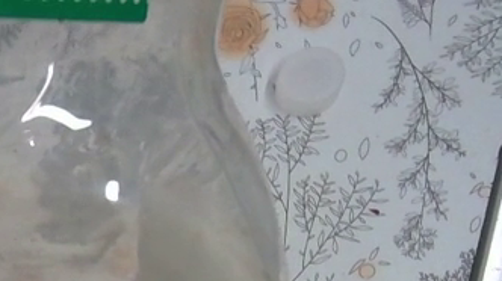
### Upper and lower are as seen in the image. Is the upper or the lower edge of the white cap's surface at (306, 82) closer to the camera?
lower

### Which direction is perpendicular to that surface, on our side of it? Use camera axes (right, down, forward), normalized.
(0.06, -0.44, -0.90)

